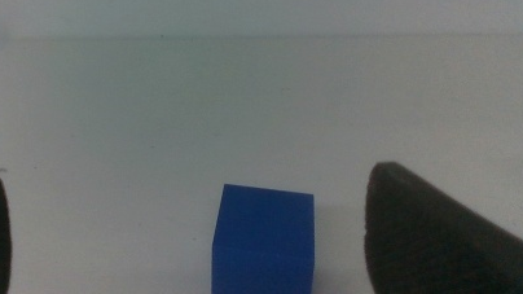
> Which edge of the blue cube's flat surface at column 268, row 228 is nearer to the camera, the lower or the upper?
Lower.
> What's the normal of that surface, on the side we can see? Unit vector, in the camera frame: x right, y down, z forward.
x=0.07, y=-0.81, z=-0.58
